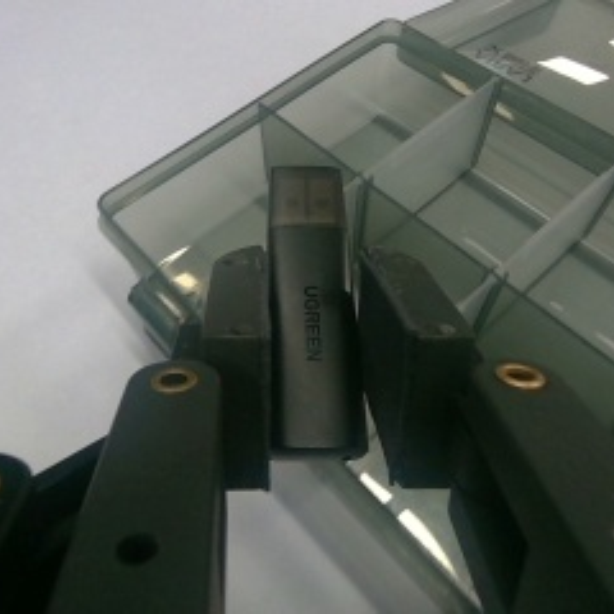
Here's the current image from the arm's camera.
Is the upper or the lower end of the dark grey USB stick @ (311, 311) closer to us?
the lower end
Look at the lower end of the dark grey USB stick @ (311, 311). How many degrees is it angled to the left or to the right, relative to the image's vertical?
4 degrees to the right
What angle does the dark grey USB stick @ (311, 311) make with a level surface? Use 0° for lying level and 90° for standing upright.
0 degrees
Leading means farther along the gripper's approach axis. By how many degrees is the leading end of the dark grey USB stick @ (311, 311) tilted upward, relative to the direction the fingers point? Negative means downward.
41
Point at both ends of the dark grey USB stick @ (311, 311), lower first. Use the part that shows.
(320, 455) and (302, 167)
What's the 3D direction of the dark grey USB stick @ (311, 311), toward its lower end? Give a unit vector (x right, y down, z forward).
(0.05, 0.85, -0.52)
